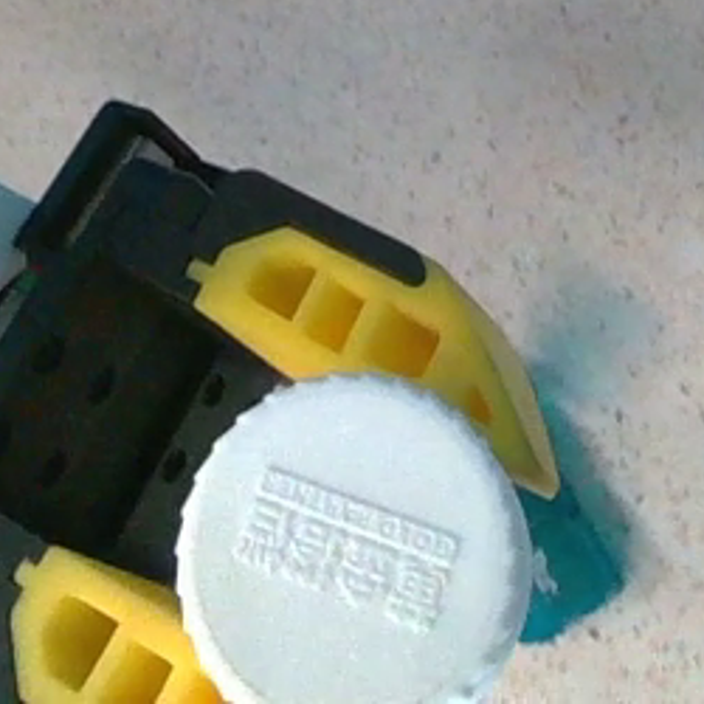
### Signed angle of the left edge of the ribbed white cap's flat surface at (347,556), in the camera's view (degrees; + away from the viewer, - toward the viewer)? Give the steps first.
Normal (right, down, forward): (-0.09, -0.15, -0.98)
Result: 6

